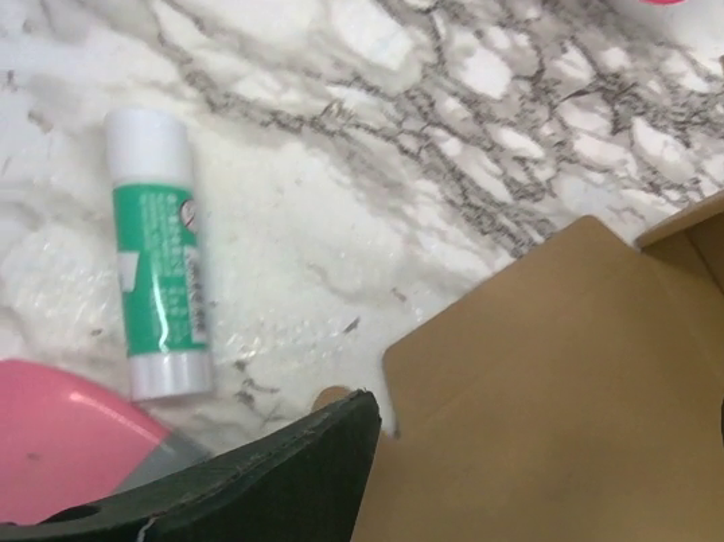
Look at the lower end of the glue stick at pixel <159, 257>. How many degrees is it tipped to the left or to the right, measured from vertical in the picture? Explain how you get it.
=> Ends: lower <169, 397>; upper <150, 109>
Result: 4° right
